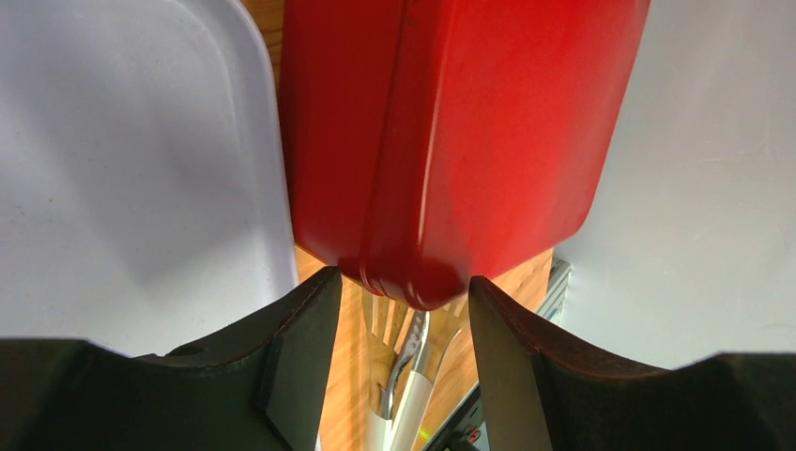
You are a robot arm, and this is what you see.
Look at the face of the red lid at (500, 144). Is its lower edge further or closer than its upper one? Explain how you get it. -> Normal (right, down, forward): [0.73, 0.29, -0.62]
Result: Further.
